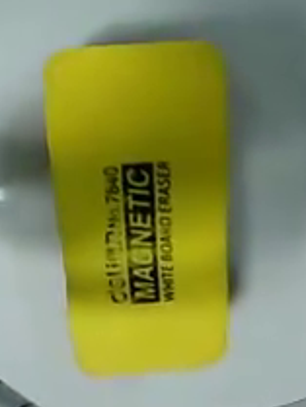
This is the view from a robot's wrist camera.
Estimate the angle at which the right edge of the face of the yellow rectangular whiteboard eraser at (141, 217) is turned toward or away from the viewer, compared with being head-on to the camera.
Away from the viewer by 3 degrees
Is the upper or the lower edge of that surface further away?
The lower edge
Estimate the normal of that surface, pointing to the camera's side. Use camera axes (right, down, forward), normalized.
(0.08, 0.33, -0.94)
